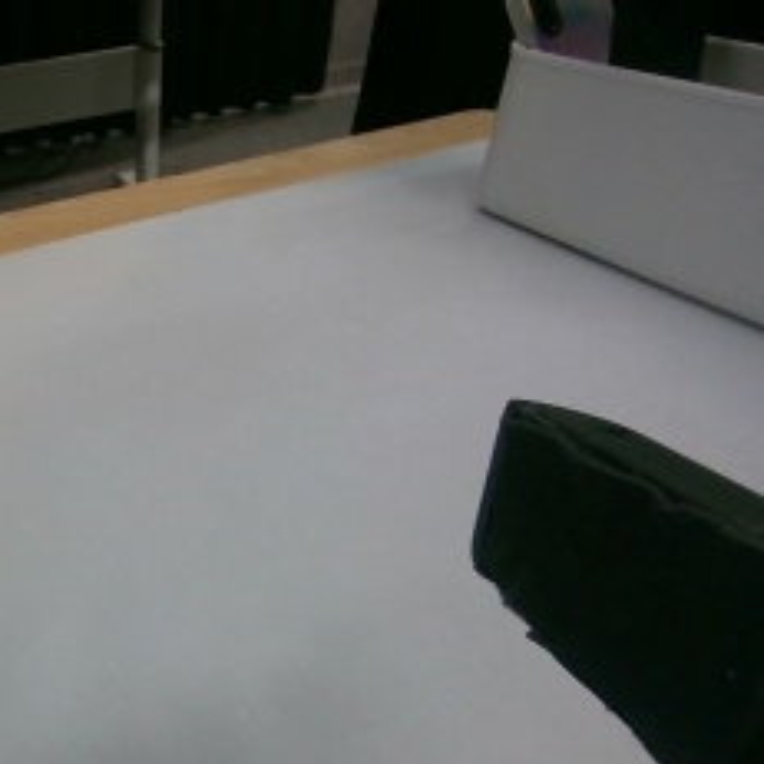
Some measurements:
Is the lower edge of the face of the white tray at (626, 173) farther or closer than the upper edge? Farther
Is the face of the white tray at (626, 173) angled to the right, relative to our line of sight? No
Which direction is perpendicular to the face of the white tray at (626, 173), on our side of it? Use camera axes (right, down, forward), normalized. x=-0.69, y=0.33, z=-0.64
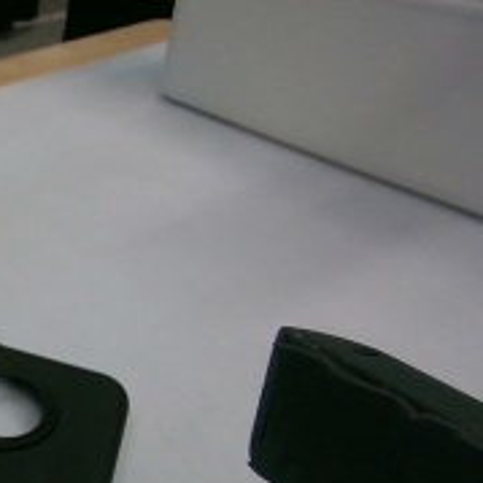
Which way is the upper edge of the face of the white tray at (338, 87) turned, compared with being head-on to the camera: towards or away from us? Towards
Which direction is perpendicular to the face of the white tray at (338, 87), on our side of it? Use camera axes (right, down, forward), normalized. x=-0.53, y=0.35, z=-0.77
